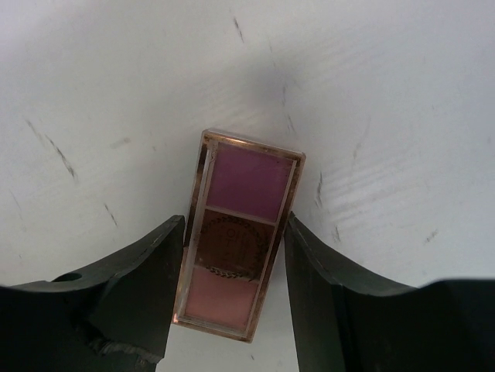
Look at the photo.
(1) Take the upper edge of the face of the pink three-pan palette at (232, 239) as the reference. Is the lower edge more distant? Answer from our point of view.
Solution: Yes.
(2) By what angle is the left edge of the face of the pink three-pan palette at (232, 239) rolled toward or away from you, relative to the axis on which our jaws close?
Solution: 3 deg away.
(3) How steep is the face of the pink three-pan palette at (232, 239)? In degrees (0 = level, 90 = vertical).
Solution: 1 deg.
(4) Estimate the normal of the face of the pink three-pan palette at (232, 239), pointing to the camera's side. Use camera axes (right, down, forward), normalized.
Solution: [-0.06, 0.28, -0.96]
